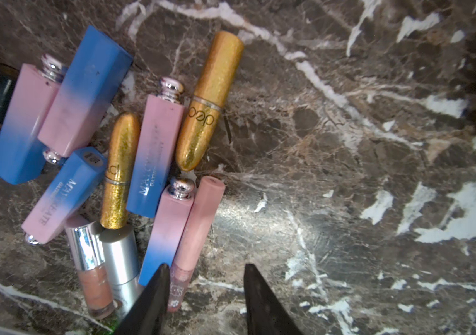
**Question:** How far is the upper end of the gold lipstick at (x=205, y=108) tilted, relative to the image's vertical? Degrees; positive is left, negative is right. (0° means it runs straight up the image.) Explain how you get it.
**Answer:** Ends: upper (x=233, y=34); lower (x=182, y=170)
Result: -20

